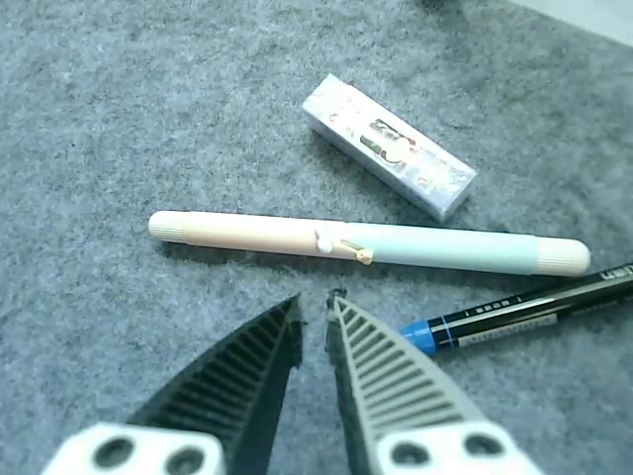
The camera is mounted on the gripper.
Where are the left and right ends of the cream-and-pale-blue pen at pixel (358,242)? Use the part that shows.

(148,224) and (589,262)

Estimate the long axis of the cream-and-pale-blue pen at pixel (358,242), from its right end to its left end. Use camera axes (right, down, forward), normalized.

(-0.97, -0.08, 0.23)

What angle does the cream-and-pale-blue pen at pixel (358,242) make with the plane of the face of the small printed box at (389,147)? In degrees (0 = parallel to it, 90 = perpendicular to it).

1 deg

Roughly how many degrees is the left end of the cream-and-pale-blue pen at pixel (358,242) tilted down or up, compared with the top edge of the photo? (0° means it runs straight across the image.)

Up by 5 deg

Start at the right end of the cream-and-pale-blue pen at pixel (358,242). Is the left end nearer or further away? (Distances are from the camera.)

Further away

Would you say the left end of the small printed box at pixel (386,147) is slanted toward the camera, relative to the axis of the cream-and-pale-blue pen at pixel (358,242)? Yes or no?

No

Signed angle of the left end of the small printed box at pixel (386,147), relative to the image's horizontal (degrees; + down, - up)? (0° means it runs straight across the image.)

-36

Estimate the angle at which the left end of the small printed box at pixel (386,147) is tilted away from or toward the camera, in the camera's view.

Away by 18 deg

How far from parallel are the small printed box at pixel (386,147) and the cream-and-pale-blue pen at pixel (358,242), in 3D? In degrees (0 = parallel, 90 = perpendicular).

34 deg

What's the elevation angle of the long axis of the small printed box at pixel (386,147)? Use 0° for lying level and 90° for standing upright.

0 deg

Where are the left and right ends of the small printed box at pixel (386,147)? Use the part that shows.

(310,92) and (462,201)

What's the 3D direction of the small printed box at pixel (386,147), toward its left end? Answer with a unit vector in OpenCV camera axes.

(-0.73, -0.62, 0.30)

